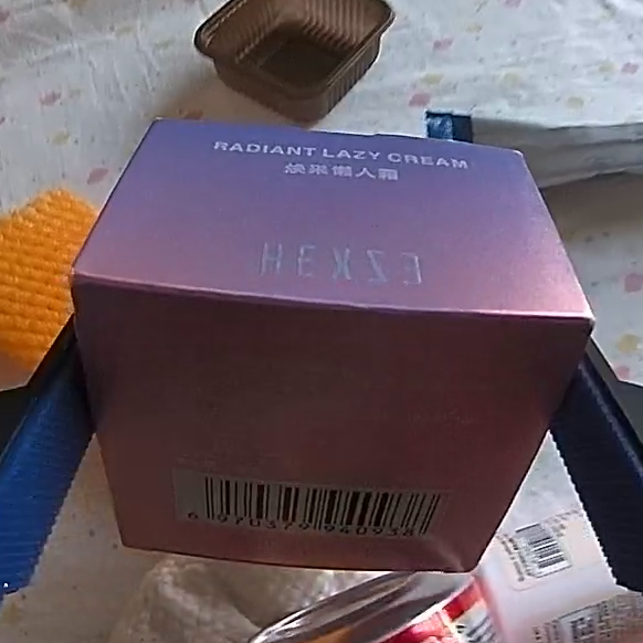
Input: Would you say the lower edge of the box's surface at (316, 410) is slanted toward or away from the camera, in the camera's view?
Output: away
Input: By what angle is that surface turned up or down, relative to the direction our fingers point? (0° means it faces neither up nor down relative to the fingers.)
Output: 11 degrees down
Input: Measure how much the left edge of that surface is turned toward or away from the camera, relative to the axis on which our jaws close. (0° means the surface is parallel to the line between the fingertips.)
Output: 3 degrees away
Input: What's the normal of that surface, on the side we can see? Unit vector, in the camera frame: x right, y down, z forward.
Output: [-0.03, 0.65, -0.76]
